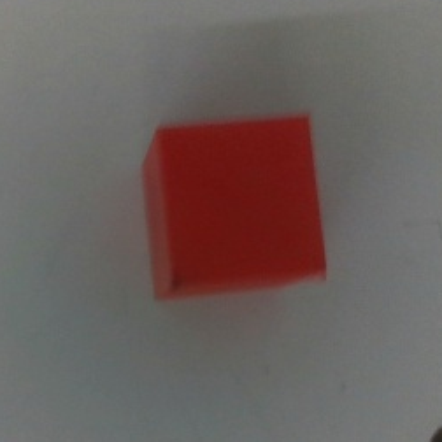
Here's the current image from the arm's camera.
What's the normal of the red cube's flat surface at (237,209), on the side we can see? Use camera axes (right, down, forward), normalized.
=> x=0.20, y=-0.11, z=-0.97
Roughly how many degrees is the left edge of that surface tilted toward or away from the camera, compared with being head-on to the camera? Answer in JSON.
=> {"direction": "toward", "degrees": 13}
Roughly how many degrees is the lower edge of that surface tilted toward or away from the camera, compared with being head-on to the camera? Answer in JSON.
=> {"direction": "toward", "degrees": 7}
